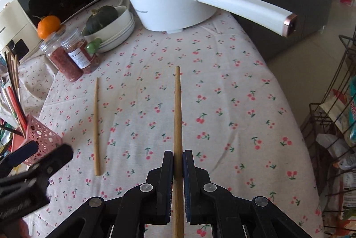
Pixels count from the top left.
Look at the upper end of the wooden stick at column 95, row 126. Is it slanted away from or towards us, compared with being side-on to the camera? away from us
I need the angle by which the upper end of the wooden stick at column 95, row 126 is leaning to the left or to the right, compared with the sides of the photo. 1° to the left
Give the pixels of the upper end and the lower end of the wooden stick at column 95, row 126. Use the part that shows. column 97, row 77 and column 98, row 175
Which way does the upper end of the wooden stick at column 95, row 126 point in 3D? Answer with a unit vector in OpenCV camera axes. x=-0.30, y=-0.78, z=0.55
